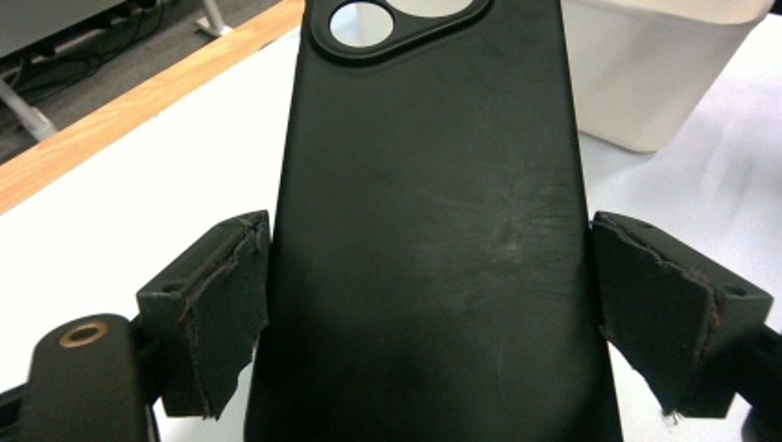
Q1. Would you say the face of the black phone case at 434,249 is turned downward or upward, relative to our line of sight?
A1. up

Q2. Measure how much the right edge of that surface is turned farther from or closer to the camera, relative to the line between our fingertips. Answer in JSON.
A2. {"direction": "closer", "degrees": 2}

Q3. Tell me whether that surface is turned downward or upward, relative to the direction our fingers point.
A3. up

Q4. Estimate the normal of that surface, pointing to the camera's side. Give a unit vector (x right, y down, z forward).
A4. [-0.03, -0.32, -0.95]

